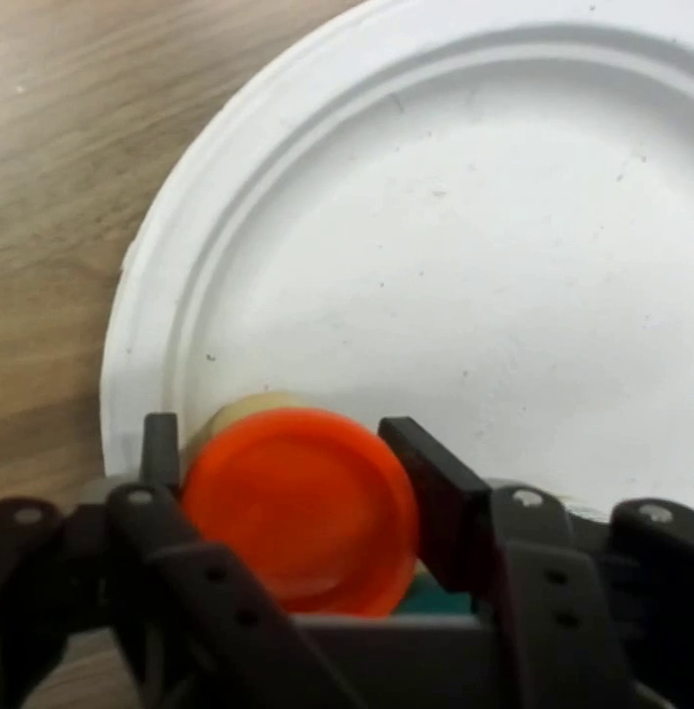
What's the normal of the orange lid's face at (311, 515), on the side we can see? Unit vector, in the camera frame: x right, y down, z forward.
(0.21, 0.01, -0.98)
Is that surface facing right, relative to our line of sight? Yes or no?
yes
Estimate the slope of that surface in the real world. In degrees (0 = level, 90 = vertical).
10 degrees
